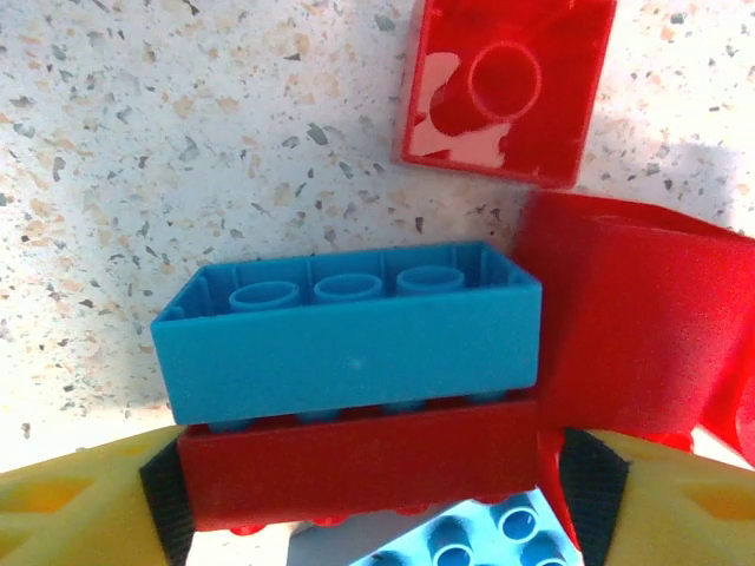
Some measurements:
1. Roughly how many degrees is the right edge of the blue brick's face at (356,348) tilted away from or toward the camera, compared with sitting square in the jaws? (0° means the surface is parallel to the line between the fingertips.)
6° away
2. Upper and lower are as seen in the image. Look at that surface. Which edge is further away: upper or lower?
lower
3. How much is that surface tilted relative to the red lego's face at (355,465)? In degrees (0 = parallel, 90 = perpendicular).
0°
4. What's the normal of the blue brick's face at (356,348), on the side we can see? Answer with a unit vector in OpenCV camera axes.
(0.09, 0.24, -0.97)
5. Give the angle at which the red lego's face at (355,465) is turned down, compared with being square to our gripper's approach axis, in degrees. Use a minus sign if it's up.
-13
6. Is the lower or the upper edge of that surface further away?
lower
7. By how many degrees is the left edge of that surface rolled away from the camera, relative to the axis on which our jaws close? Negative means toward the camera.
-6
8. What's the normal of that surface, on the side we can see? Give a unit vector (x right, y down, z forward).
(0.09, 0.24, -0.97)
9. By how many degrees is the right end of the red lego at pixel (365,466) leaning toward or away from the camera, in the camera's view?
0°
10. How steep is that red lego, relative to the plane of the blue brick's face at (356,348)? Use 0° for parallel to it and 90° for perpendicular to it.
0°
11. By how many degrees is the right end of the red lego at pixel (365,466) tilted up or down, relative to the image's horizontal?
8° up
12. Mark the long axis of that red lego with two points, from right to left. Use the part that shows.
(544,441) and (177,490)
